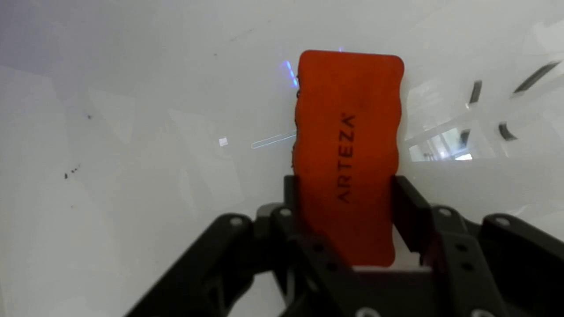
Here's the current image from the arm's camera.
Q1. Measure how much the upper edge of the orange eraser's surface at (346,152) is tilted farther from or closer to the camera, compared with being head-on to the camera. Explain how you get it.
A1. Normal (right, down, forward): (0.01, -0.09, -1.00)
Result: Farther by 6°.

